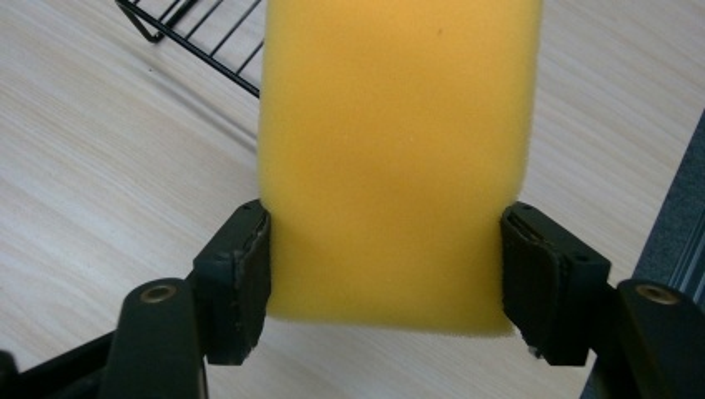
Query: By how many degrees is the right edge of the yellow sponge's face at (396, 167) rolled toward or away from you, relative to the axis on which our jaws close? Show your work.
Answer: Normal (right, down, forward): x=-0.04, y=0.12, z=-0.99
Line between the fingertips: x=1.00, y=0.01, z=0.01
Result: 3 degrees toward
